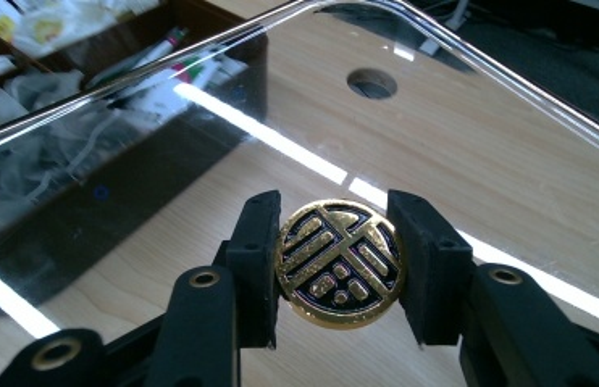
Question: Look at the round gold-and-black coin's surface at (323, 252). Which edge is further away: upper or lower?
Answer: Upper.

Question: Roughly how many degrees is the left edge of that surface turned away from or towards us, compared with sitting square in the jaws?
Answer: Away by 2 degrees.

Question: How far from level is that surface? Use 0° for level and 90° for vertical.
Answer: 8 degrees.

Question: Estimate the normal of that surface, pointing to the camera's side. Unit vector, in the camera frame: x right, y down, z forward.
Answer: [-0.03, -0.51, -0.86]

